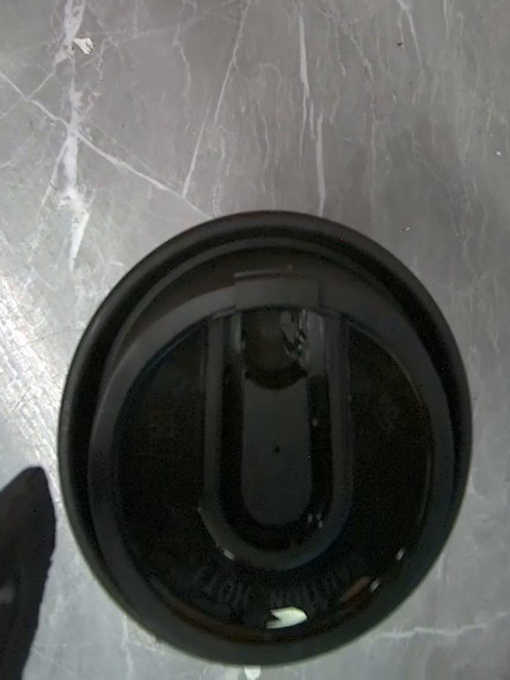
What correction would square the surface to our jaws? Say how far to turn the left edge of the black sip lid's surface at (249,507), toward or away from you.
Turn it away from me by 6 degrees.

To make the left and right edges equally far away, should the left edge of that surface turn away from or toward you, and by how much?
Turn it away from me by 4 degrees.

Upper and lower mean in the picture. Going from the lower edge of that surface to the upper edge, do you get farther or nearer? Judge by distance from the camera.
Nearer.

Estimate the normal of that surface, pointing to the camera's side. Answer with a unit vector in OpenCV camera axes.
x=0.06, y=0.24, z=-0.97

